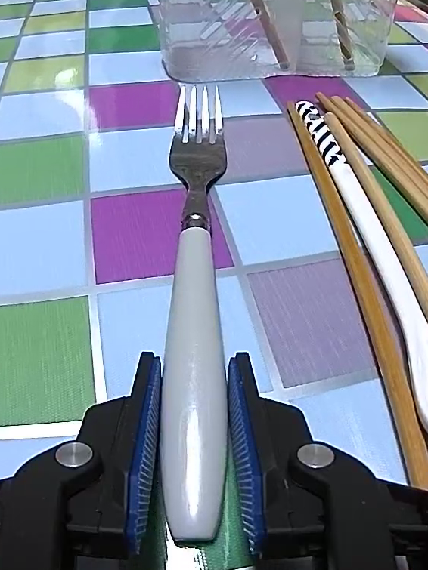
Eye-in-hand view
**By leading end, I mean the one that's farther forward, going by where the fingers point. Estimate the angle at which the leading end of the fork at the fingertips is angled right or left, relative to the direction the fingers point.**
Right by 1°.

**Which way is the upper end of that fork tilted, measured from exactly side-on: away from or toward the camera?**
Away.

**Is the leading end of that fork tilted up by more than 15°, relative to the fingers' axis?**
Yep.

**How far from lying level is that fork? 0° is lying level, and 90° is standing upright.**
5°.

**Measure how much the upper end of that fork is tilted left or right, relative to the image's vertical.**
Right by 1°.

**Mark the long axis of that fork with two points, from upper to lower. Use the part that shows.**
x=200, y=85 and x=189, y=546

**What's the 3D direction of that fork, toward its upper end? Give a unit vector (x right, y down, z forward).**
(-0.01, -0.73, 0.68)

